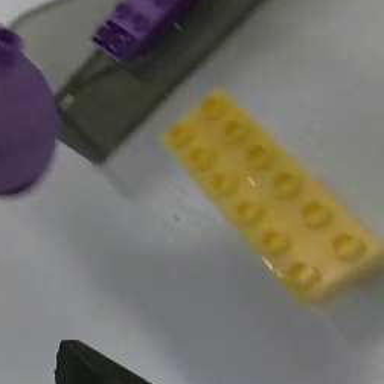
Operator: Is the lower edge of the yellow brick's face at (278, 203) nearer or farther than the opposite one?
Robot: nearer
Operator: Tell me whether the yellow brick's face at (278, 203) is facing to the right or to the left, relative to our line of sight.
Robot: to the left
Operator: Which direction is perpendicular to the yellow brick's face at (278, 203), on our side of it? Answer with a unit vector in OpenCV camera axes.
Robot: [-0.37, -0.35, -0.86]
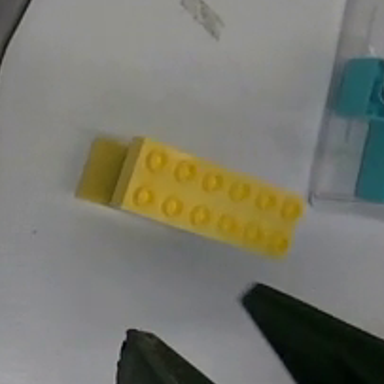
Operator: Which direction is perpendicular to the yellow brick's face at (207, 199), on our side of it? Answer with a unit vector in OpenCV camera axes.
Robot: [0.60, 0.14, -0.79]
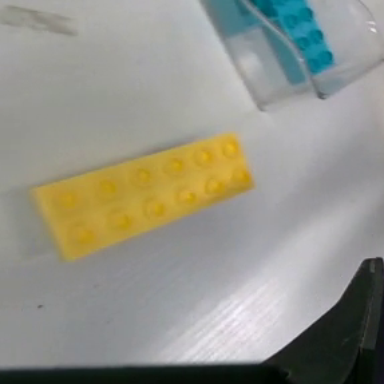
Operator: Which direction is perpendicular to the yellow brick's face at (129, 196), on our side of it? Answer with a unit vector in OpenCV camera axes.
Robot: [0.48, -0.10, -0.87]
